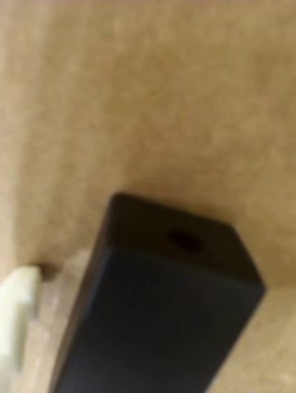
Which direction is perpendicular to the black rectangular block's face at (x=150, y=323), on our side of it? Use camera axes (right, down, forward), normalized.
[0.08, 0.44, -0.90]
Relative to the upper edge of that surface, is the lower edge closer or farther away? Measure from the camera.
Farther away
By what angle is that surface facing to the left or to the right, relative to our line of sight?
6° to the right
